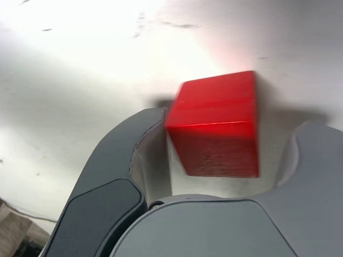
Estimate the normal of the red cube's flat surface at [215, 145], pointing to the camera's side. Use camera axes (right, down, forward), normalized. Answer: [-0.24, 0.63, -0.74]
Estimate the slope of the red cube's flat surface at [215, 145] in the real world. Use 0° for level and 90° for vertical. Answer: 4 degrees
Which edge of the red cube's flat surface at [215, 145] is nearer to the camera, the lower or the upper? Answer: The upper edge
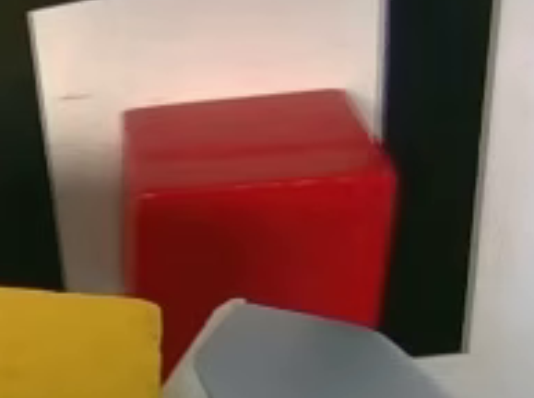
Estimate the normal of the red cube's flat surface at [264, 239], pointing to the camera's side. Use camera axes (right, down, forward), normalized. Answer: [0.16, 0.41, -0.90]
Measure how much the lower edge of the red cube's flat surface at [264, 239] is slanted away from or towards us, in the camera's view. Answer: Away from us by 26 degrees
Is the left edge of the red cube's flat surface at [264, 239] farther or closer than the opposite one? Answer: Closer
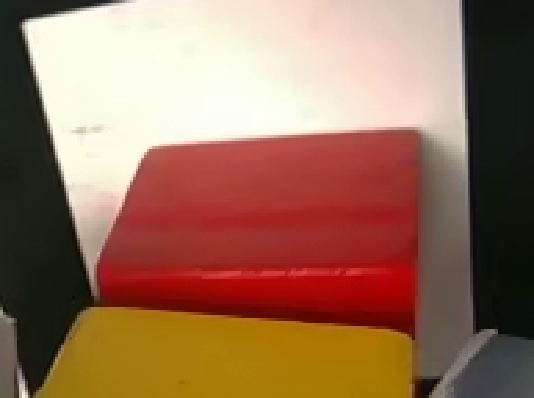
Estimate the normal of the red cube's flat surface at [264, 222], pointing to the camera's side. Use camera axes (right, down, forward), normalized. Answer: [-0.07, -0.89, -0.45]
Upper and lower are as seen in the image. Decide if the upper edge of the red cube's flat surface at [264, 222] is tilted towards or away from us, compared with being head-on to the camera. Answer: Away from us
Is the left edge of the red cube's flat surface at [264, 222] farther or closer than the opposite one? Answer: Farther
